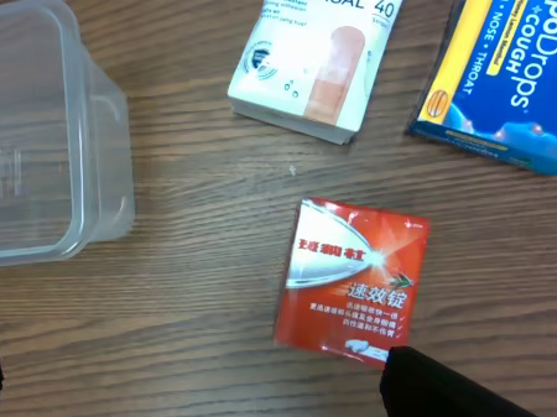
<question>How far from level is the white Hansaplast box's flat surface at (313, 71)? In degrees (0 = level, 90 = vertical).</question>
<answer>5°.</answer>
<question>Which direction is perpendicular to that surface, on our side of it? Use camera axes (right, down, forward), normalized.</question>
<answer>[-0.03, 0.02, -1.00]</answer>
